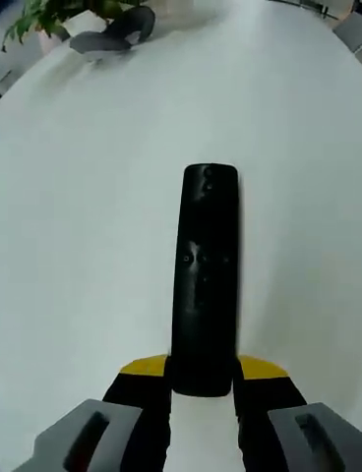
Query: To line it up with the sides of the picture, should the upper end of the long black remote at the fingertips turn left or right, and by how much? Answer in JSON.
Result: {"turn": "left", "degrees": 3}
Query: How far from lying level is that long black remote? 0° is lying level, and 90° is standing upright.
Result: 2 degrees.
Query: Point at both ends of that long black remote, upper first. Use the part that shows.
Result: [213, 164] and [200, 396]
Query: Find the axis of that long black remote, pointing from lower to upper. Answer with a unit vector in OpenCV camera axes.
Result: (0.09, -0.95, 0.28)
